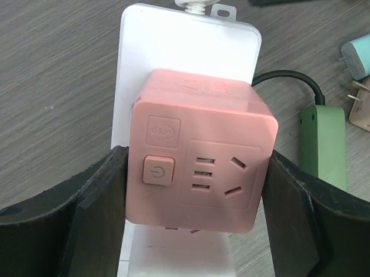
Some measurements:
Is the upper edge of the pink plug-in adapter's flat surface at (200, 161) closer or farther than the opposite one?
closer

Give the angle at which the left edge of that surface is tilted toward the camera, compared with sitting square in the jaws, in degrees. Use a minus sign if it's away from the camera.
1

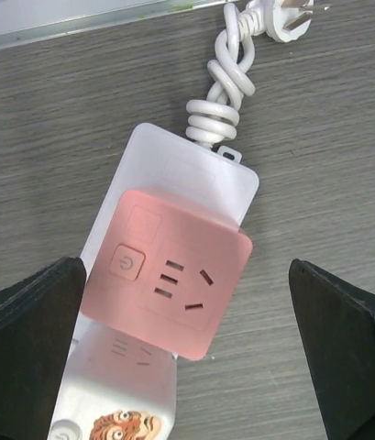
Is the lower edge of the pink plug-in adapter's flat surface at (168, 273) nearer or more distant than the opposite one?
more distant

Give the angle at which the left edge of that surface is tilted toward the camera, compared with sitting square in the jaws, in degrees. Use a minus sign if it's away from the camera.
-1

